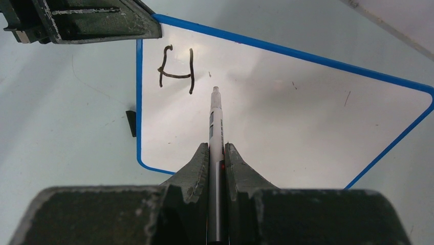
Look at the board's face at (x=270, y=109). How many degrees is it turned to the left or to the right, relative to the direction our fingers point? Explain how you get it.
Normal (right, down, forward): (-0.08, 0.63, -0.77)
Fingers: (0.01, -0.77, 0.64)
Result: 4 degrees to the left

